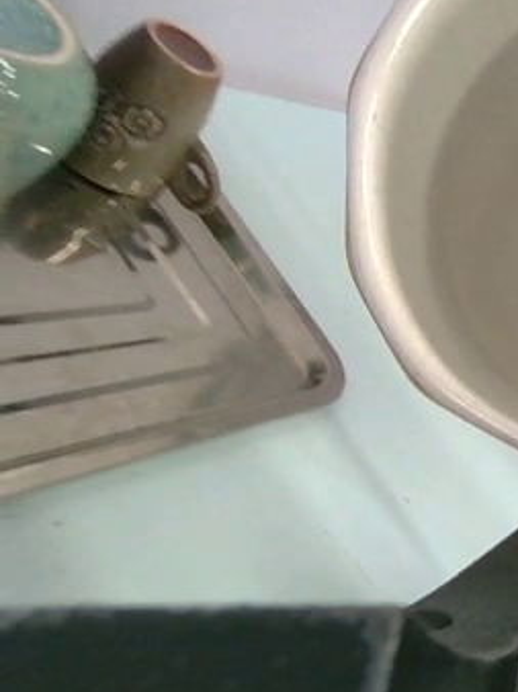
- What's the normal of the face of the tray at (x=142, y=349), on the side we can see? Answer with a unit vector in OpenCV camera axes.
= [0.50, -0.61, -0.61]
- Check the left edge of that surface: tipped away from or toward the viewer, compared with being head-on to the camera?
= toward the viewer
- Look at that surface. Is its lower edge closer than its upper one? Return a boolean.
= true
